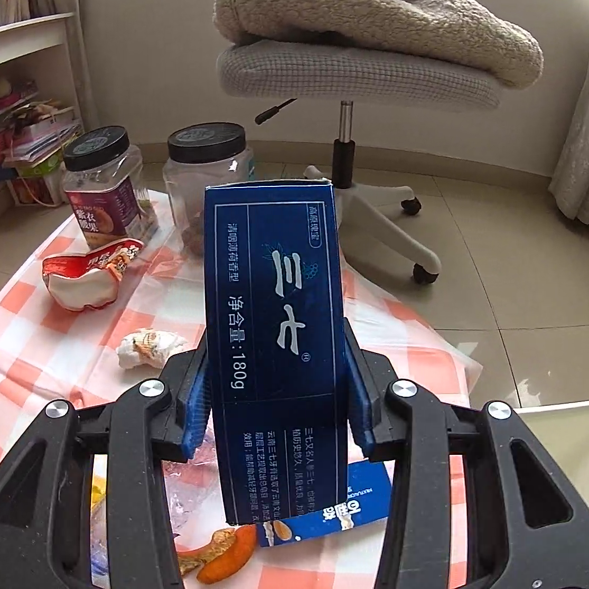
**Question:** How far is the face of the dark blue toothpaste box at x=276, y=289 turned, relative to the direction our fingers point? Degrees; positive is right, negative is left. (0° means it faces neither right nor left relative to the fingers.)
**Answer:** 5

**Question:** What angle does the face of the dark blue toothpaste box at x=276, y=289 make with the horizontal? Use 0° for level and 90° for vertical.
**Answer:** 45°.

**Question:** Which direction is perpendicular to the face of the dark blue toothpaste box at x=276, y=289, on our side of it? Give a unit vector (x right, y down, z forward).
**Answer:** x=0.13, y=0.05, z=-0.99

